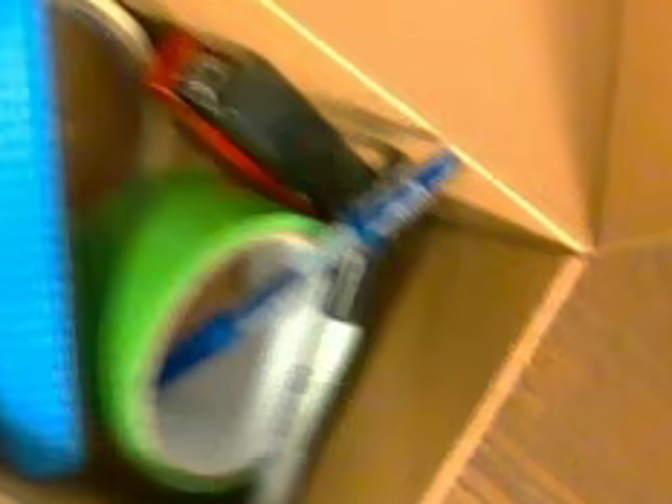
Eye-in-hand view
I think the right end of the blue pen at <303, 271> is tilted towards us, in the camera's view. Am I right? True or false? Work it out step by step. Ends: right <455, 156>; left <158, 380>
Axis, left to right (right, down, forward): x=0.72, y=-0.55, z=-0.41
Result: true
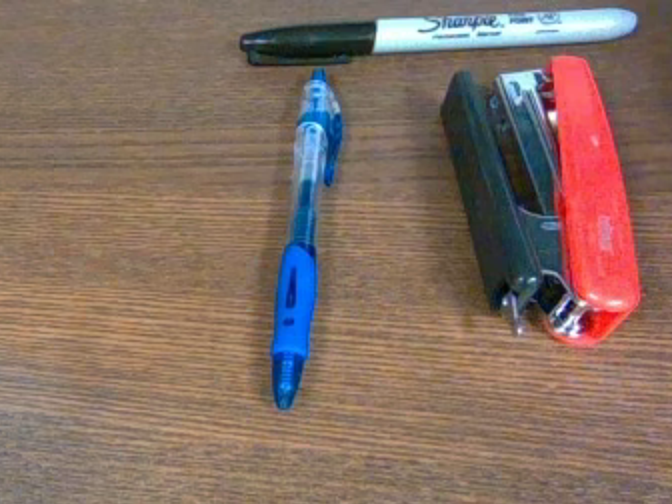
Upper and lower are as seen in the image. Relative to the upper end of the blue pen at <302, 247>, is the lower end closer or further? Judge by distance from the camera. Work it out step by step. Ends: lower <279, 408>; upper <326, 70>
Axis, upper to lower (right, down, forward): x=-0.06, y=0.76, z=-0.64
Result: closer
